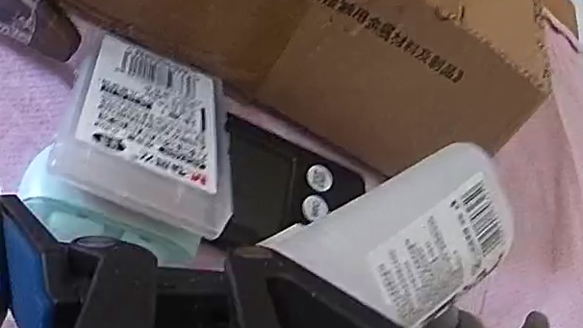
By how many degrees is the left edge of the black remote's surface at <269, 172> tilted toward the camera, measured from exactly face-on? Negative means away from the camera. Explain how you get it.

Normal (right, down, forward): [0.49, -0.47, -0.73]
Result: 32

